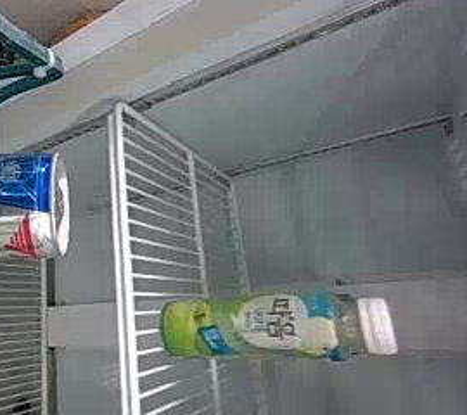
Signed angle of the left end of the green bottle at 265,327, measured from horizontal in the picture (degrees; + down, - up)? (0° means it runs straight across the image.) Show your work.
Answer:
Ends: left 162,330; right 391,323
Result: 2
